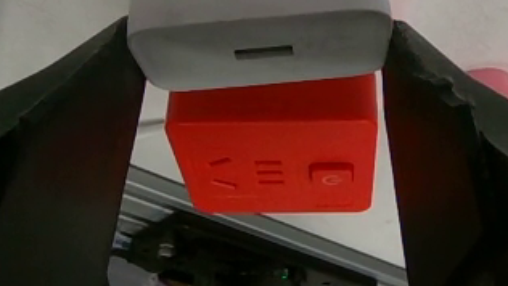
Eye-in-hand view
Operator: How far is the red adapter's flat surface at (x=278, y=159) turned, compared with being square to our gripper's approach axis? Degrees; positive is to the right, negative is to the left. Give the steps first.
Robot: Normal (right, down, forward): x=-0.05, y=0.87, z=-0.50
Fingers: x=0.04, y=-0.92, z=0.39
Result: -1
